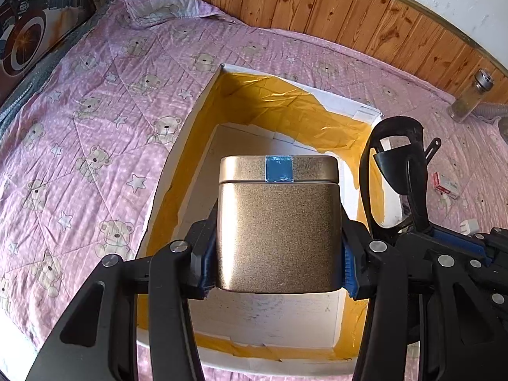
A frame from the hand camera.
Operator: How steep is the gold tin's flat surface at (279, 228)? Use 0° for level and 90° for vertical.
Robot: 22°
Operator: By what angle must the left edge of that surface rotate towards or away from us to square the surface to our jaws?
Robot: 0°
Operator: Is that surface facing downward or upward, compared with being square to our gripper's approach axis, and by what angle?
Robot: 35° up
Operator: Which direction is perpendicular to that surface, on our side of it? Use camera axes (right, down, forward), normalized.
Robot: x=-0.08, y=-0.13, z=-0.99
